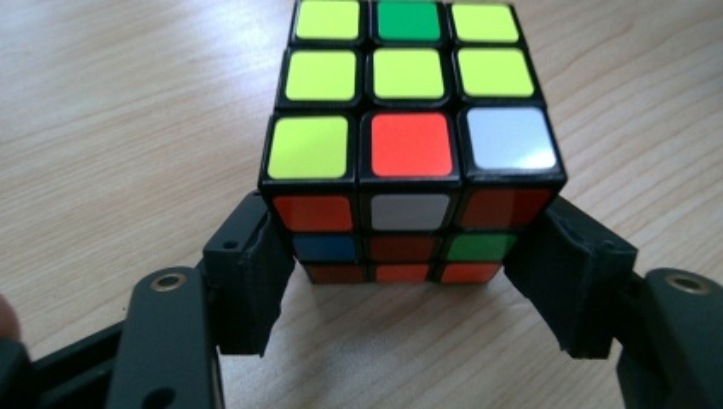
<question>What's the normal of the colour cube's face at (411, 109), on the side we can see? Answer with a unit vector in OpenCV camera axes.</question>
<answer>x=-0.04, y=-0.45, z=-0.89</answer>
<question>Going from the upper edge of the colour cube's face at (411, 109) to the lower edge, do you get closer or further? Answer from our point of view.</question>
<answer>Closer.</answer>
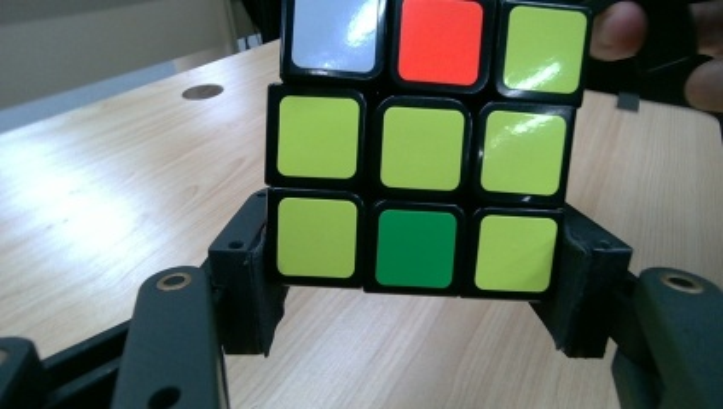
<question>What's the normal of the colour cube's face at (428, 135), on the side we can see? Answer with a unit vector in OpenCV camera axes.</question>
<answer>x=-0.01, y=0.15, z=-0.99</answer>
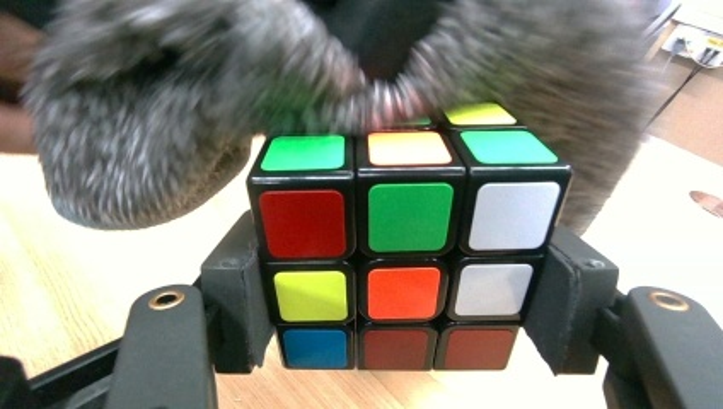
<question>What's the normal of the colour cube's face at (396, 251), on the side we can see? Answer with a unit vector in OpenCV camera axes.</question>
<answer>x=0.03, y=0.51, z=-0.86</answer>
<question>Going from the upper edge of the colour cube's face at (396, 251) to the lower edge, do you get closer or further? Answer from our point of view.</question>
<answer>Further.</answer>
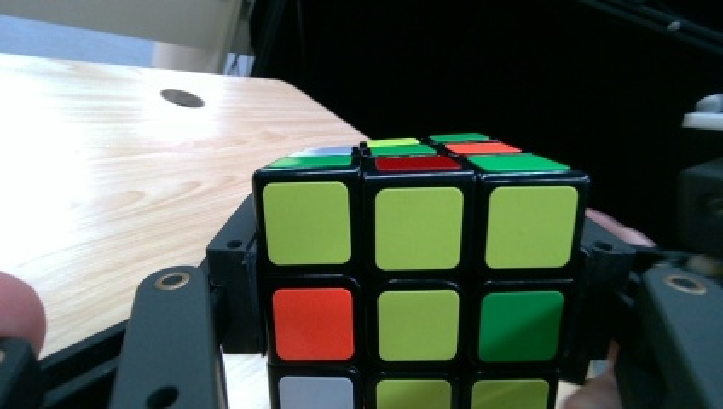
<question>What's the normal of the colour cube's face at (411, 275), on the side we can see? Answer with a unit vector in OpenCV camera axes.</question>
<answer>x=-0.06, y=0.25, z=-0.97</answer>
